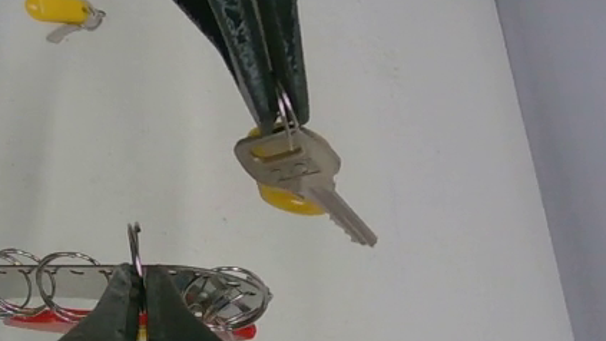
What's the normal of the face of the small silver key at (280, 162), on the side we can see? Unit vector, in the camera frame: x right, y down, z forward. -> x=-0.27, y=0.72, z=-0.64
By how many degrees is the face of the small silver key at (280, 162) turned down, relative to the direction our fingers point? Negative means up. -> 7
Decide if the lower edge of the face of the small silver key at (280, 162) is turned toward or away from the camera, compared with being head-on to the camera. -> away from the camera
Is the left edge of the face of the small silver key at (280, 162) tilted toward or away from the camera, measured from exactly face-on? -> away from the camera
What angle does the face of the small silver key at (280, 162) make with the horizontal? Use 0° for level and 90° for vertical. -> 89°
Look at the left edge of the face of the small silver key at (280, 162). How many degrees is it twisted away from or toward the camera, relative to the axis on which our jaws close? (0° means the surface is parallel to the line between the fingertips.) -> 25° away from the camera
